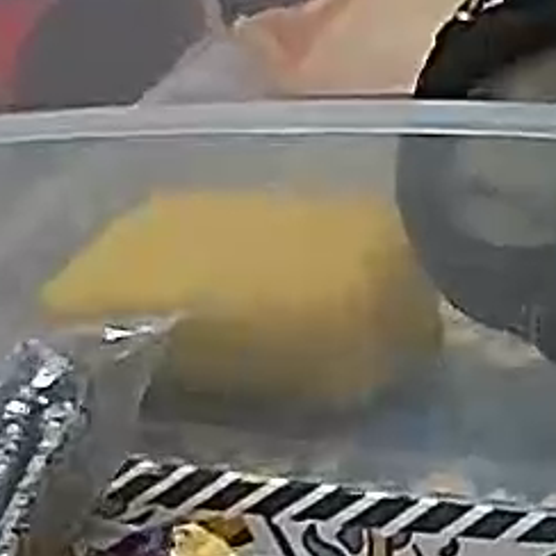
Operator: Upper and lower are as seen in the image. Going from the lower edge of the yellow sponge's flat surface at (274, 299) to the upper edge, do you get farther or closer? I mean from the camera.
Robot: Closer.
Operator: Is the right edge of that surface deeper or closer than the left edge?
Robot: Closer.
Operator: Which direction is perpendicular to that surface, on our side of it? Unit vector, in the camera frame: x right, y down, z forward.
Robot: (-0.44, 0.61, -0.66)
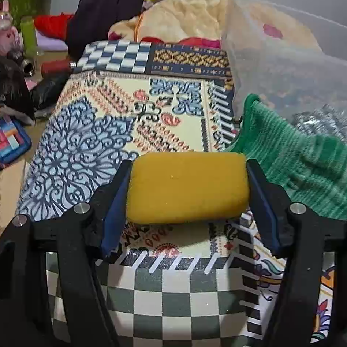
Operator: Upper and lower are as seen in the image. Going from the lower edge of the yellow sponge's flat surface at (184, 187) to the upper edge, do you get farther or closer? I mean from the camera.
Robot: Farther.
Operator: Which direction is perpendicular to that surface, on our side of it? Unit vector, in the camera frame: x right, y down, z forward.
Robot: (0.03, -0.36, -0.93)
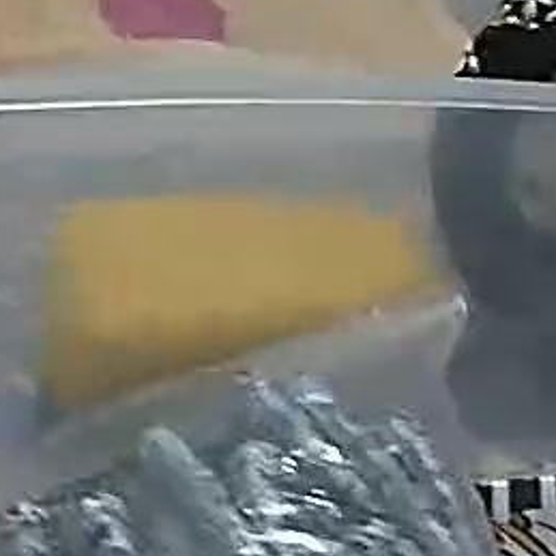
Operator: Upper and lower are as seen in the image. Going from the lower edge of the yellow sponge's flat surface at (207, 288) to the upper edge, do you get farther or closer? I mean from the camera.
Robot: Closer.
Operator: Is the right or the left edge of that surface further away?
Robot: Right.
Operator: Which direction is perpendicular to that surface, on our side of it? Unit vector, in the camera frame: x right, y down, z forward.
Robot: (0.35, 0.57, -0.74)
